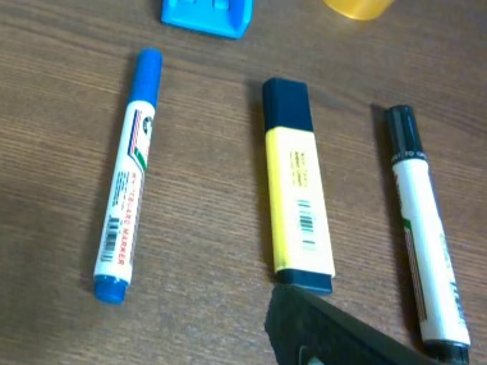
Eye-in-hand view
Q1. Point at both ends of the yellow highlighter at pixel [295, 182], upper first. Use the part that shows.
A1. [285, 76] and [304, 293]

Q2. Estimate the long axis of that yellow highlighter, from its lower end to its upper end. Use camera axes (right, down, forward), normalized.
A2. [-0.01, -0.90, 0.43]

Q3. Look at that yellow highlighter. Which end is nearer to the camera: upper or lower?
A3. the lower end

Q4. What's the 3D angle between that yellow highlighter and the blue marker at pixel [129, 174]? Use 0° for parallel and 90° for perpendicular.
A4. 4 degrees

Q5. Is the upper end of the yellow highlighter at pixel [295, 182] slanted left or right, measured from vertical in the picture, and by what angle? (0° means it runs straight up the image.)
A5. left by 5 degrees

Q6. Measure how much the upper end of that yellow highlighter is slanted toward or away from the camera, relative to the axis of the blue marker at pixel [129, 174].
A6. toward the camera by 4 degrees

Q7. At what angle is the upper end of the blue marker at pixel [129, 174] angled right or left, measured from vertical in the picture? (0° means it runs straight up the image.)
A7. right by 10 degrees

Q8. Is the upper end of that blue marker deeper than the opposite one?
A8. yes

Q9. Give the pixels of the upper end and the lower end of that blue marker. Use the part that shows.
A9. [151, 49] and [106, 302]

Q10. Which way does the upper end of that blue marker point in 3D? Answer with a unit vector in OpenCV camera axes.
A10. [0.03, -0.88, 0.48]

